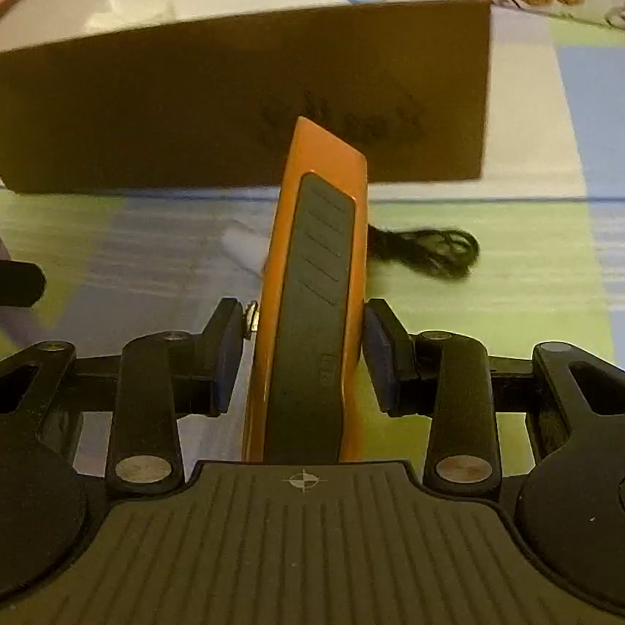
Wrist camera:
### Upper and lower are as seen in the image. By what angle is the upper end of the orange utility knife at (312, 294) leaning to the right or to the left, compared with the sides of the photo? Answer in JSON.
{"direction": "right", "degrees": 5}

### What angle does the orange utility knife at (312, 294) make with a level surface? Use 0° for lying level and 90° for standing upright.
10 degrees

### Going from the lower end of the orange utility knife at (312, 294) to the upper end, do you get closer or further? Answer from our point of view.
Further

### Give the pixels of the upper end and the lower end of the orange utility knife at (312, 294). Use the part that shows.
(327, 119) and (294, 467)

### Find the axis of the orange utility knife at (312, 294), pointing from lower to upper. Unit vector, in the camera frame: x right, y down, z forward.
x=0.09, y=-0.93, z=0.36

